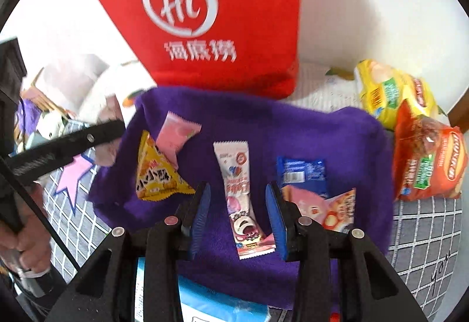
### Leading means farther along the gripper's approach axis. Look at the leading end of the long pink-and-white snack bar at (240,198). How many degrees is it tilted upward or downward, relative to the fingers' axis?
56 degrees up.

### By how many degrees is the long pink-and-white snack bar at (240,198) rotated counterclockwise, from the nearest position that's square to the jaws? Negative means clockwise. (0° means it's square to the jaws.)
13

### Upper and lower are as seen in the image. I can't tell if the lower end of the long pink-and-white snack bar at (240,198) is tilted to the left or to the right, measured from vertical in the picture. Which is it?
Right.

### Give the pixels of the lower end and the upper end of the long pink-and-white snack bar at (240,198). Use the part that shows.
(251,258) and (229,138)

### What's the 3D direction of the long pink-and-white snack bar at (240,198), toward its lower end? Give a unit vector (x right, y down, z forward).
x=0.18, y=0.96, z=-0.22

